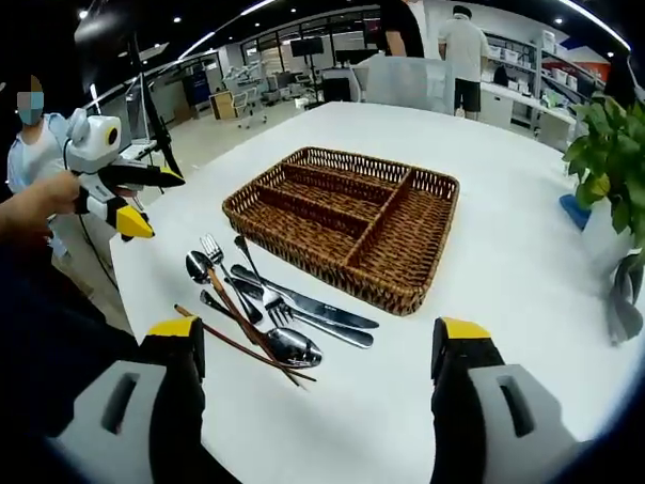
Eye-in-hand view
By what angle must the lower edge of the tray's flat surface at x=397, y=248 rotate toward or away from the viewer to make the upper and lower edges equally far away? Turn it 41 degrees away from the viewer
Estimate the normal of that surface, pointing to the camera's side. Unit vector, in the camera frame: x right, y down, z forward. x=-0.13, y=-0.67, z=-0.73
